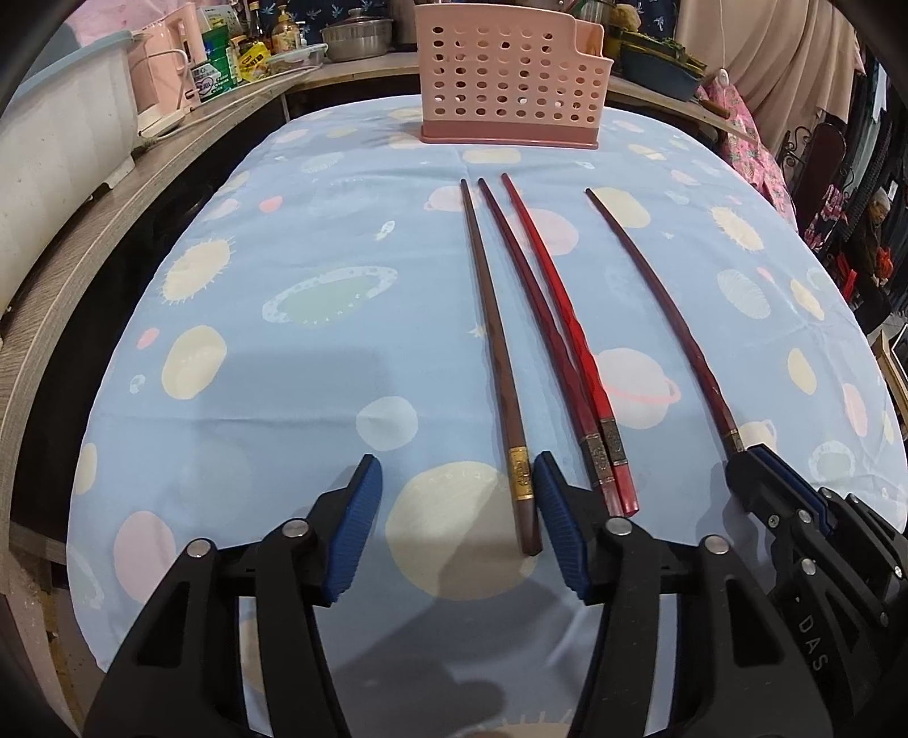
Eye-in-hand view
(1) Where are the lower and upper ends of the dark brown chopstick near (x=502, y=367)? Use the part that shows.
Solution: (x=531, y=555) and (x=462, y=179)
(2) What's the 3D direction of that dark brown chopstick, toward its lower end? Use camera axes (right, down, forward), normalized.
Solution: (0.08, 0.84, -0.54)
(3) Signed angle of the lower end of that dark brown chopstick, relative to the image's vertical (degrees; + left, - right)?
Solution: -10
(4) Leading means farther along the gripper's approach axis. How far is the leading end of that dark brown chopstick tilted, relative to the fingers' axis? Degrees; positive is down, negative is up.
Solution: -42
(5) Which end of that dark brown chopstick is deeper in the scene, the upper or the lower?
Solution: the upper end
